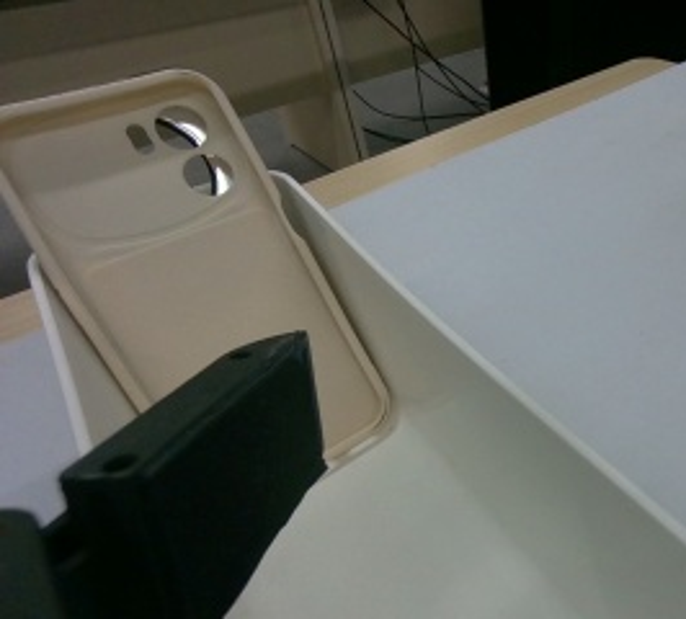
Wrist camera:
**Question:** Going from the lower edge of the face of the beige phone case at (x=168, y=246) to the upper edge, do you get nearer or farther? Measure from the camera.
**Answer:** Farther.

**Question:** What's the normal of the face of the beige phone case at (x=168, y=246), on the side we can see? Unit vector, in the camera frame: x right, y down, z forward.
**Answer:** x=0.17, y=-0.12, z=-0.98

